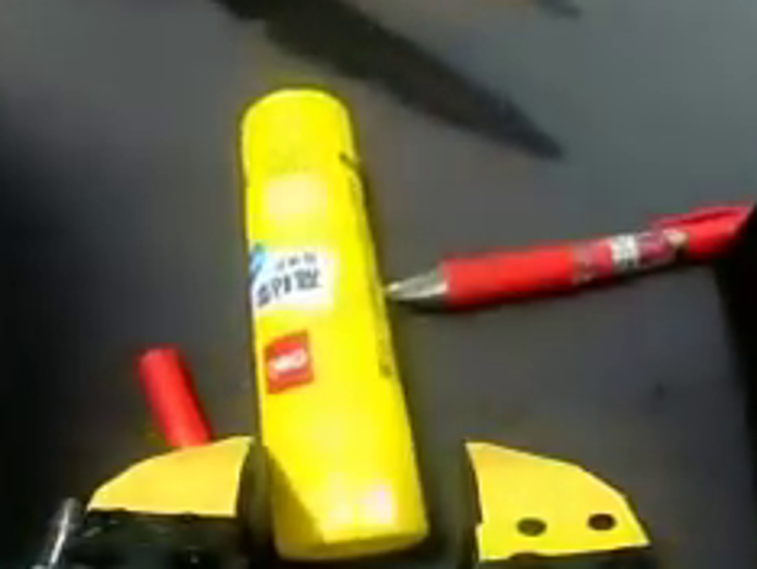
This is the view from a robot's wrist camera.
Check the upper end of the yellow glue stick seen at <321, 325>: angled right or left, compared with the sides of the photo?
Left.
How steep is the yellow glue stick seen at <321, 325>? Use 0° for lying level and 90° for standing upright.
2°.
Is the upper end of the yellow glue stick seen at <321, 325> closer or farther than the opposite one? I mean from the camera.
Farther.
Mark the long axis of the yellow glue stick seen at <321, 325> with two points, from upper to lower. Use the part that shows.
<289, 91> and <359, 556>
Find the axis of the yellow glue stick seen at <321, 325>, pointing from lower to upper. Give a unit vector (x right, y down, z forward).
[-0.17, -0.86, 0.49]
